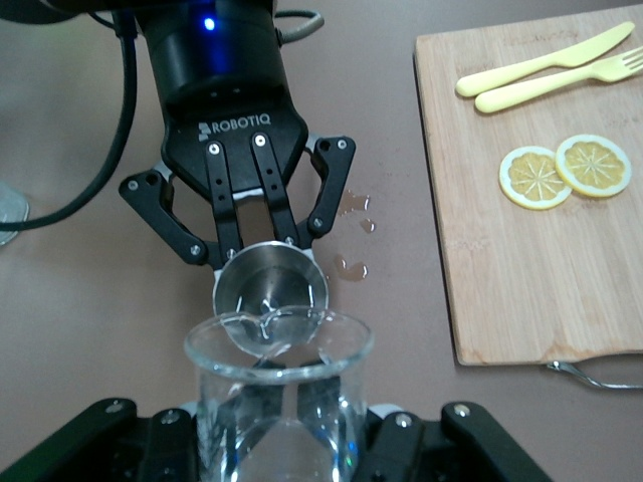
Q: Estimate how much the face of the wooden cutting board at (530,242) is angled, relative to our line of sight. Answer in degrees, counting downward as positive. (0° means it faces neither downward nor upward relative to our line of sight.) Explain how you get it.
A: Normal (right, down, forward): [-0.17, -0.37, -0.91]
Result: -23
